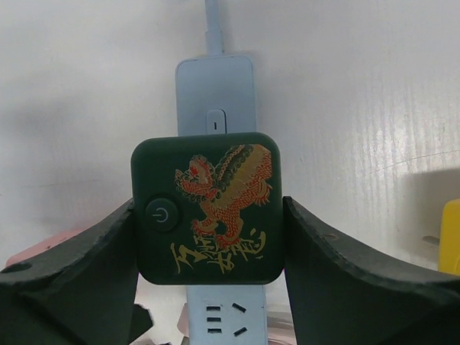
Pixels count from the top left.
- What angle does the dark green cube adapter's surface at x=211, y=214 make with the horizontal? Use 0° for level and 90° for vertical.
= 14 degrees
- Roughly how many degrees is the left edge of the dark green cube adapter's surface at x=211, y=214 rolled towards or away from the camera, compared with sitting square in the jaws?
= 4 degrees away
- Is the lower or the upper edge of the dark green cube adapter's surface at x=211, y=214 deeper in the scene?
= lower
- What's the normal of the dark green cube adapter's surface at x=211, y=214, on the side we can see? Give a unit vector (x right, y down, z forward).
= x=-0.03, y=0.09, z=-1.00
